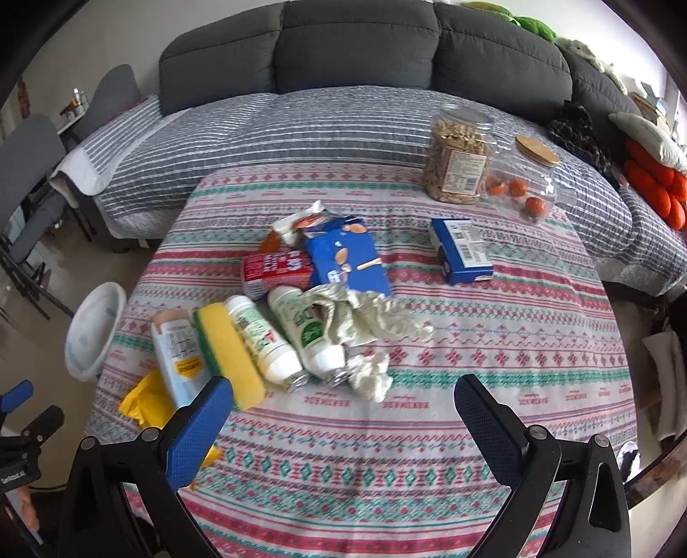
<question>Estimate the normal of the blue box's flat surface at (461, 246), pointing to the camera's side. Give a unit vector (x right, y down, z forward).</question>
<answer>x=-0.09, y=-0.58, z=-0.81</answer>
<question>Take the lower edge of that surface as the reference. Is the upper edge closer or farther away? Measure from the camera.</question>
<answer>Farther away</answer>
